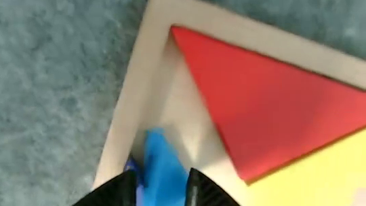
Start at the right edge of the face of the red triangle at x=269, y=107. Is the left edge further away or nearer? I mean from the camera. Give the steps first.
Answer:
Normal (right, down, forward): [0.15, 0.29, -0.95]
Result: nearer
